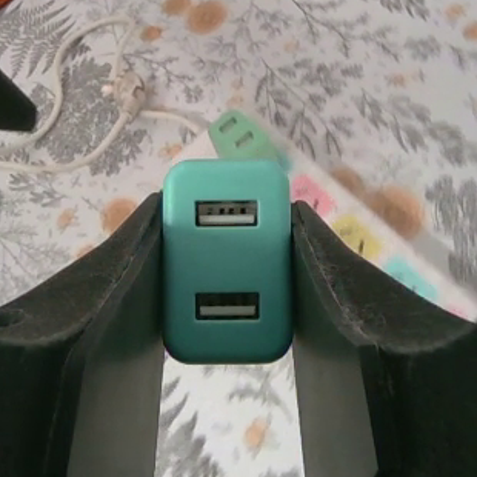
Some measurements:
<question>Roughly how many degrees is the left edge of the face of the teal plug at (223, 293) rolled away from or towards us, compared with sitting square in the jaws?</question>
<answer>away by 2 deg</answer>
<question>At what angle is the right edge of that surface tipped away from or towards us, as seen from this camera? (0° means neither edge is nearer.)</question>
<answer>towards by 4 deg</answer>
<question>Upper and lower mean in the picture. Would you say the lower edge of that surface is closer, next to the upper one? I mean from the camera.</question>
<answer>no</answer>
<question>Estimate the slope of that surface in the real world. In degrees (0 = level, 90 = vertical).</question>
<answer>33 deg</answer>
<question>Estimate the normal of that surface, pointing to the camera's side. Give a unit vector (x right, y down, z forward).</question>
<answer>(-0.04, 0.11, -0.99)</answer>
